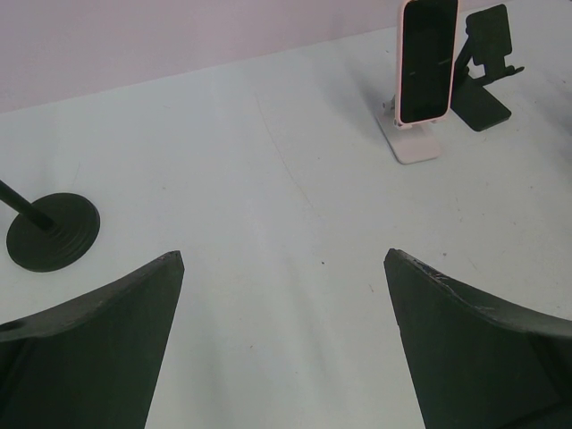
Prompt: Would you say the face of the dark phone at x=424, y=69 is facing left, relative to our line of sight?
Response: no

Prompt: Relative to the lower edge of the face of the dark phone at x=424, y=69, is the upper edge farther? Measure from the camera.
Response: no

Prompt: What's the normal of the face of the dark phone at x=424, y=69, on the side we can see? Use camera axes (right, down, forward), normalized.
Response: x=0.17, y=0.48, z=-0.86

